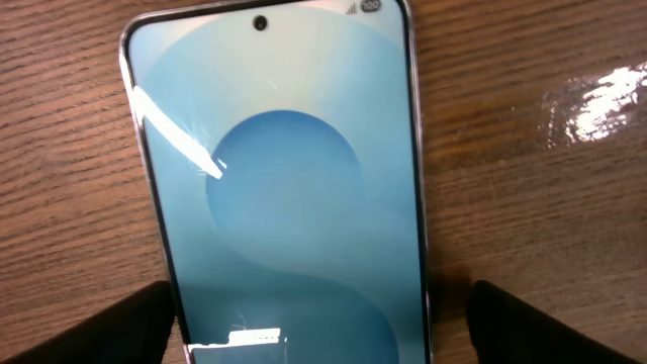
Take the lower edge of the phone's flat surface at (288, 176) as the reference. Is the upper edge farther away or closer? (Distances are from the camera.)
Closer

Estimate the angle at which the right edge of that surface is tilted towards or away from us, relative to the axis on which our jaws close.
0 deg

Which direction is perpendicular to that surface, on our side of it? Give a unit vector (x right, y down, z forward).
(0.00, 0.18, -0.98)

